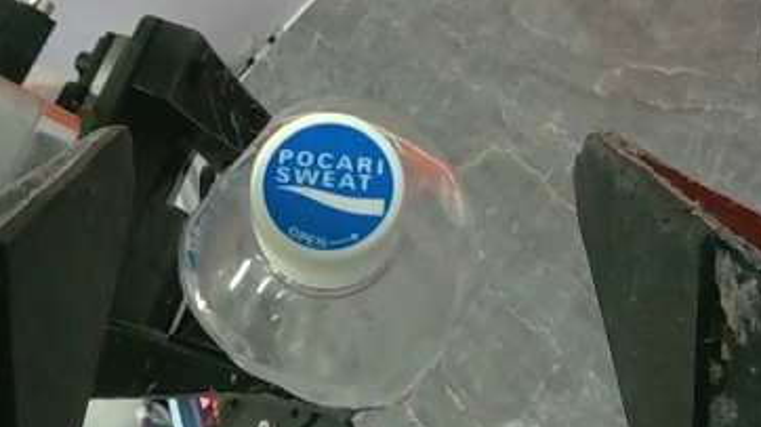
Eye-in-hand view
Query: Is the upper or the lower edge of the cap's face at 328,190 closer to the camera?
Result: the lower edge
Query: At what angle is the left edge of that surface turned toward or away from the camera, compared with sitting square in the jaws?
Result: away from the camera by 3°
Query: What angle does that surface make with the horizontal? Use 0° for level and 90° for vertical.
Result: 39°
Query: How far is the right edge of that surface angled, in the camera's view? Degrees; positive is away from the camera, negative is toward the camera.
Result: -5
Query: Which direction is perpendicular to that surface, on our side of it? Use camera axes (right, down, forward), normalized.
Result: (-0.03, -0.17, -0.98)
